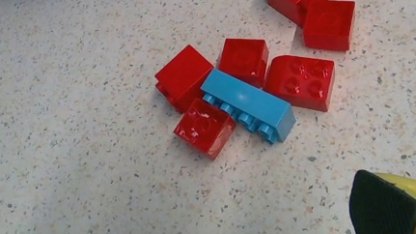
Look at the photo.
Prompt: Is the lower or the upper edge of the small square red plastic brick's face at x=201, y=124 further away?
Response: The upper edge.

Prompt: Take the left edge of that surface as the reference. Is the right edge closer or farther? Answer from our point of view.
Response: Closer.

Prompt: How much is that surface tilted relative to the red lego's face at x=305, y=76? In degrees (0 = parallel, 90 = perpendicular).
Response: 3 deg.

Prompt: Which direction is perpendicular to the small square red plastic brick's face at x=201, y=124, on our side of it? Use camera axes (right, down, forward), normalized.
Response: [-0.25, -0.31, -0.92]

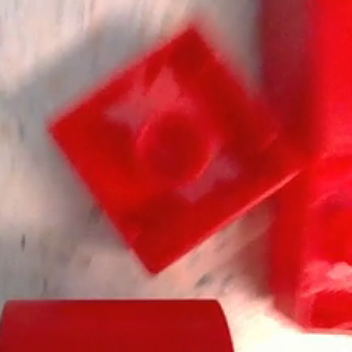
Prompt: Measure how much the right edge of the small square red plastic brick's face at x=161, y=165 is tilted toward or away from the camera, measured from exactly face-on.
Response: Away from the camera by 6 deg.

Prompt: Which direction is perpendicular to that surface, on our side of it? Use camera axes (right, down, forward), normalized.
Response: [0.12, -0.02, -0.99]

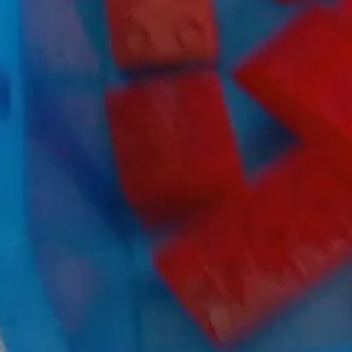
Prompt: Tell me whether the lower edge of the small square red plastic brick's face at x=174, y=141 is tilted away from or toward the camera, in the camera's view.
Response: Toward the camera.

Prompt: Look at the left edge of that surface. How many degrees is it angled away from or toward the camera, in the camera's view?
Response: Away from the camera by 6 deg.

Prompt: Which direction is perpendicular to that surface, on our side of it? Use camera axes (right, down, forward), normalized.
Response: [-0.09, -0.23, -0.97]

